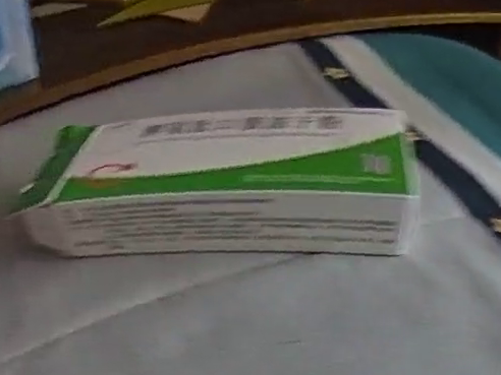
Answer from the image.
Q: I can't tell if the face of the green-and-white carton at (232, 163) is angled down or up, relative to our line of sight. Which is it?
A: Up
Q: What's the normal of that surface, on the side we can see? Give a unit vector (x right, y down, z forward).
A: [-0.05, -0.83, -0.56]
